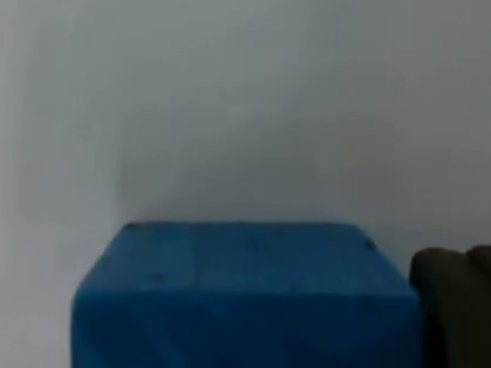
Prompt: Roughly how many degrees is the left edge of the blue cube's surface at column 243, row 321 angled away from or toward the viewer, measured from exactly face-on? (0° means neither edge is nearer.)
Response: 0 degrees.

